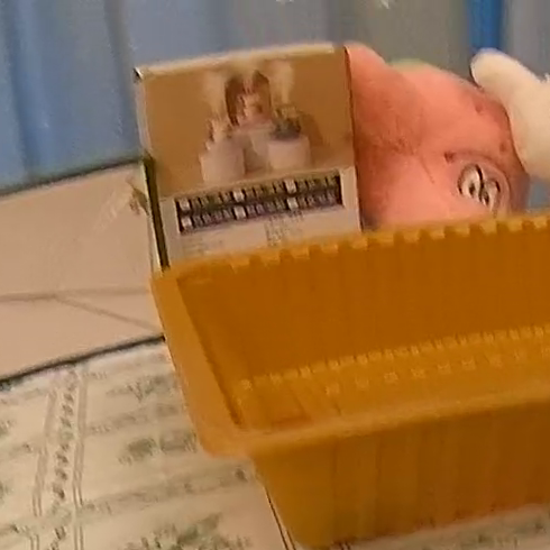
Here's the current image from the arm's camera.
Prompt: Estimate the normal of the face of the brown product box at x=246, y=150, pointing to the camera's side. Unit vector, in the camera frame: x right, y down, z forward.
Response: x=0.19, y=0.19, z=-0.96

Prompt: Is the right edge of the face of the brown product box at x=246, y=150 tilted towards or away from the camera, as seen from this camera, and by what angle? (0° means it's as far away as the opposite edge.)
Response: 9° away

